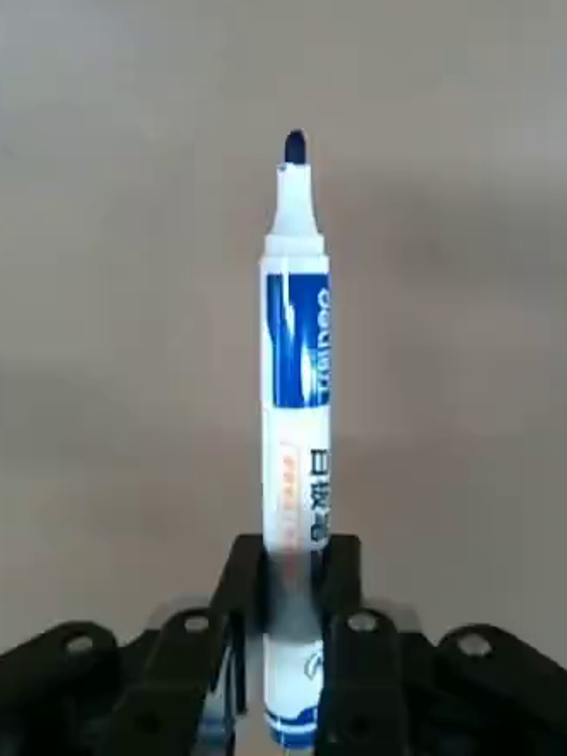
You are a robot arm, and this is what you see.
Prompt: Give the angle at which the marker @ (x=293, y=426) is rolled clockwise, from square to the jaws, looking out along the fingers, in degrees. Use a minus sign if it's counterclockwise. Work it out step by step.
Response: Ends: upper (x=295, y=130); lower (x=292, y=748)
Axis, lower to upper (right, down, forward): x=0.00, y=-0.99, z=-0.14
Fingers: x=0.09, y=-0.16, z=0.98
Result: 1

